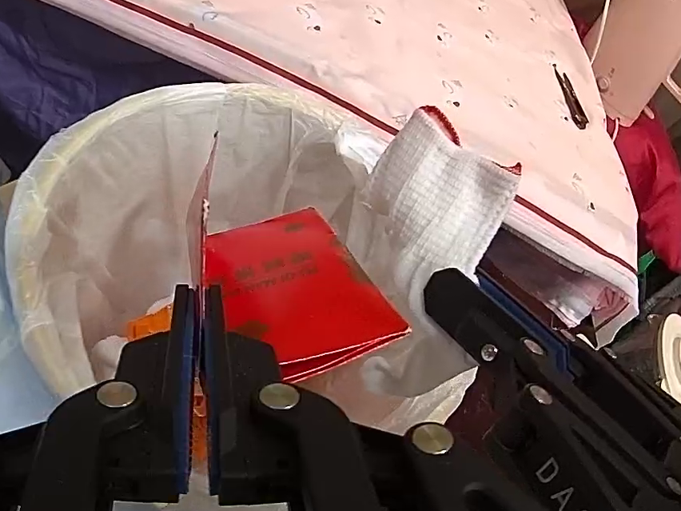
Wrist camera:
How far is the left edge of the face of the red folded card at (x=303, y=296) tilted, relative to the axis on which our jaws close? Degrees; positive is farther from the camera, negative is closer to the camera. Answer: 7
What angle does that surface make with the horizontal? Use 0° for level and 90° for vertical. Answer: 32°
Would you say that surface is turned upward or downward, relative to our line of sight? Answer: up
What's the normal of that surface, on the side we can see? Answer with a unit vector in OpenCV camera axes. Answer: (0.04, -0.79, -0.61)
